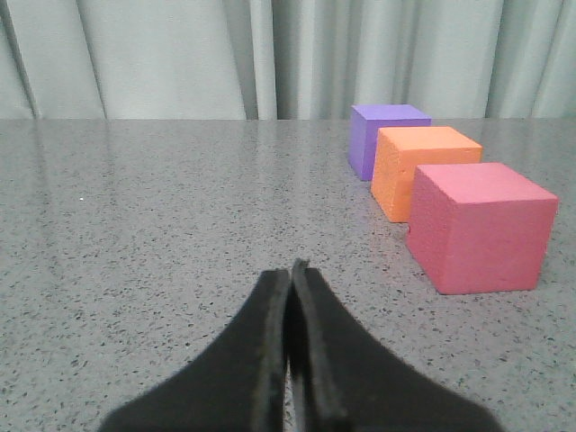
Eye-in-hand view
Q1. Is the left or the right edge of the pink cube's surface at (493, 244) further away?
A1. The right edge.

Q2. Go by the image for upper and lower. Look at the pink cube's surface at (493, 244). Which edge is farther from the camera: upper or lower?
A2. The lower edge.

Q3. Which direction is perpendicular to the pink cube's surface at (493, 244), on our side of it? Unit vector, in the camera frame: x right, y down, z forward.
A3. x=0.11, y=0.44, z=-0.89

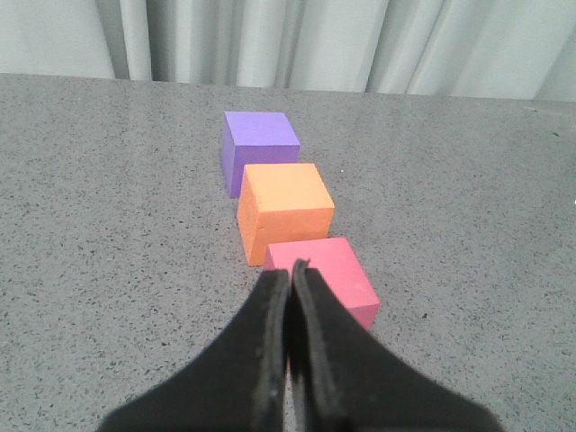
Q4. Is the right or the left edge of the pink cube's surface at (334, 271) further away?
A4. The right edge.

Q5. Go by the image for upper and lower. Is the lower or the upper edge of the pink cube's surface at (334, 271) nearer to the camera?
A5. The lower edge.

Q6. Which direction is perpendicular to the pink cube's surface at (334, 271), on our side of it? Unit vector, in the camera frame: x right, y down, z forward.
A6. x=0.16, y=-0.74, z=-0.65

